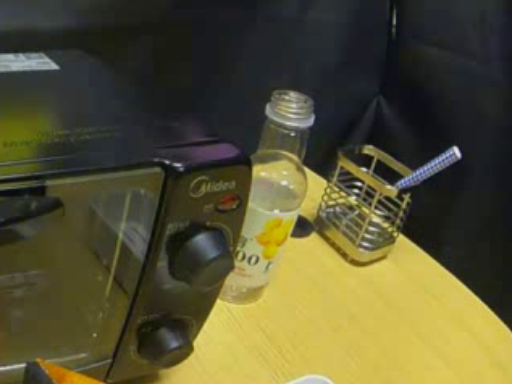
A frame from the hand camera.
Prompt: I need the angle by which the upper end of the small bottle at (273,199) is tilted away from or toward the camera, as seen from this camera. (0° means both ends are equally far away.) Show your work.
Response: Ends: upper (292,91); lower (240,305)
Axis, lower to upper (right, down, forward): x=0.20, y=-0.94, z=-0.27
Result: Toward the camera by 17 degrees.

